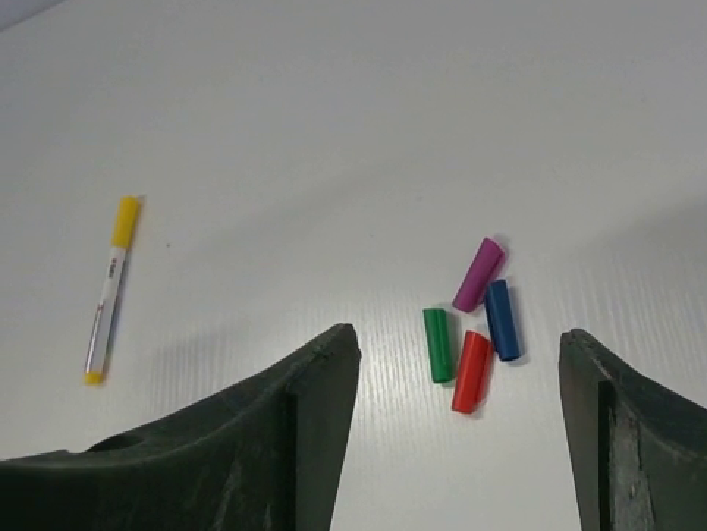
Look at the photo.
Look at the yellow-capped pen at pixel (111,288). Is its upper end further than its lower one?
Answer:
Yes.
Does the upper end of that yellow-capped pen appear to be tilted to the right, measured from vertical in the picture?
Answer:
Yes.
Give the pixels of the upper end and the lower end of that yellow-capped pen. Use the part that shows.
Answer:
(131,196) and (90,383)
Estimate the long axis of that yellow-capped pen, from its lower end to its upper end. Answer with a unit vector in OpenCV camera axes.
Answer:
(0.06, -0.93, 0.36)
